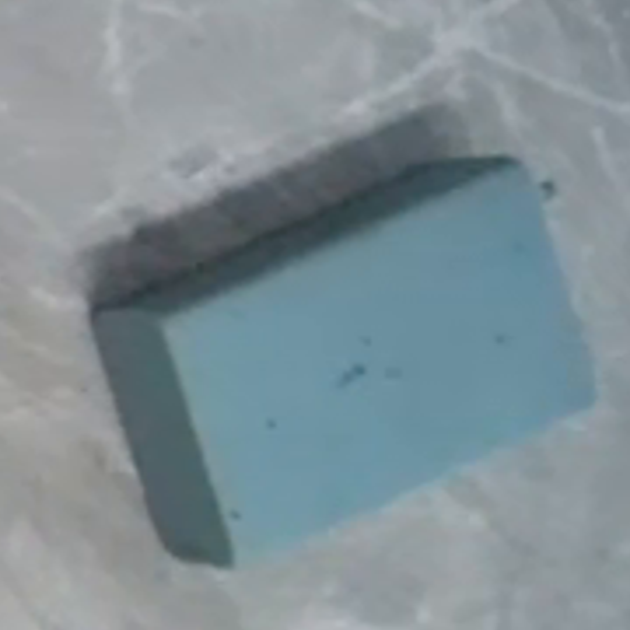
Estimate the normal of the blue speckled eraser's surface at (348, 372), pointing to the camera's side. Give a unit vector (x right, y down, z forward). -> [0.69, 0.02, -0.72]
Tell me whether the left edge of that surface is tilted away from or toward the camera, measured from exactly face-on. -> toward
